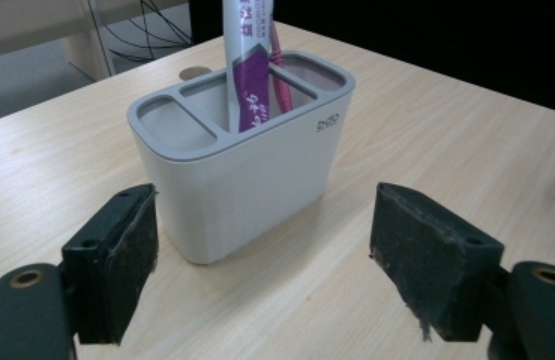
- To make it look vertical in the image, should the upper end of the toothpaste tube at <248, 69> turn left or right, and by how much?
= 0°
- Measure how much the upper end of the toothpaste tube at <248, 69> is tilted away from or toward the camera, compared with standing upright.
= 23° away
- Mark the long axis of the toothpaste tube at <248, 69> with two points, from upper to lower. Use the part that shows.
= <247, 0> and <248, 131>
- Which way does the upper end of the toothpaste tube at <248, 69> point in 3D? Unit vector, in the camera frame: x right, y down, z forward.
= (0.02, -0.94, -0.35)
